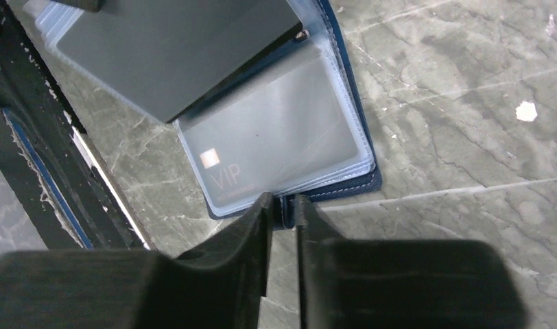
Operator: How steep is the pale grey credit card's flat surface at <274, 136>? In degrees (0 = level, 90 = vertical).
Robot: 5°.
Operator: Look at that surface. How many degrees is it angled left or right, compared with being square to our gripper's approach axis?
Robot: Left by 23°.
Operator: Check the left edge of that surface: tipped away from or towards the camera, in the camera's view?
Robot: Away.
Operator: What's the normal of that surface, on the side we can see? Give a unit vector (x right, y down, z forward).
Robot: (-0.39, 0.26, -0.88)
